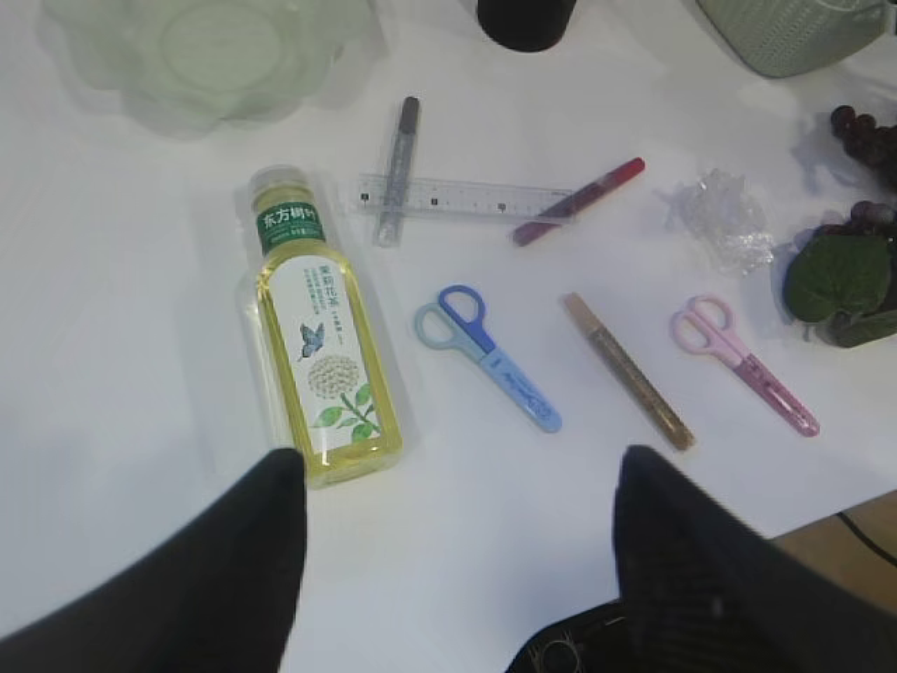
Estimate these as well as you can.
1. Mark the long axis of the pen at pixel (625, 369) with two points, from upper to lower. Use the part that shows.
(566, 295) and (687, 448)
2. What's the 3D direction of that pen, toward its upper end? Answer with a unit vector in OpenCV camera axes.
[-0.58, -0.79, 0.20]
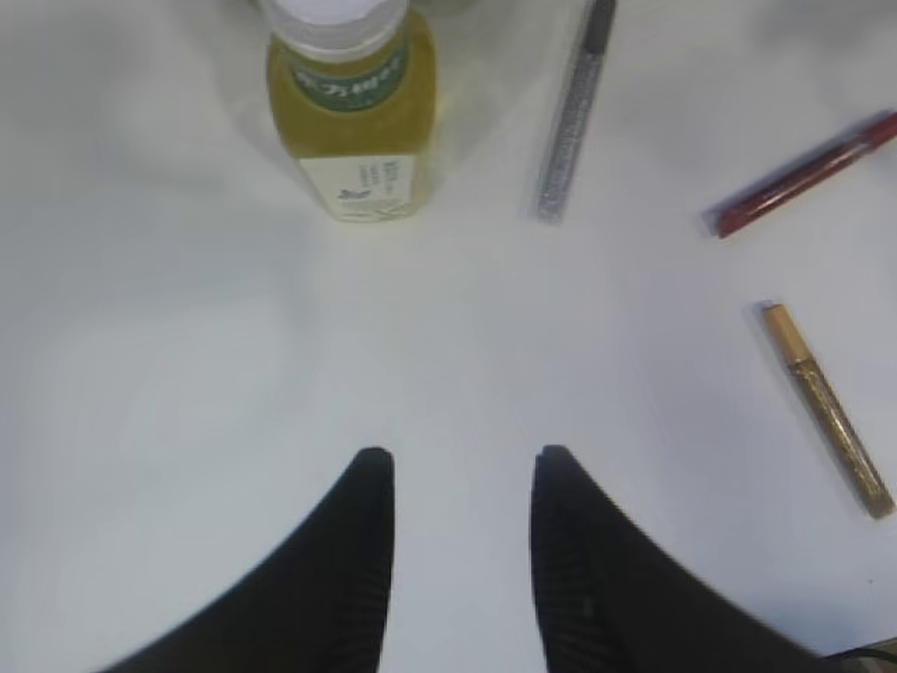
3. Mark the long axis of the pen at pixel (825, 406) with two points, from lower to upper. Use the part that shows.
(885, 516) and (770, 306)
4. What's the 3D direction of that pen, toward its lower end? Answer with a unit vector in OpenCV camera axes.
[0.47, 0.88, 0.00]
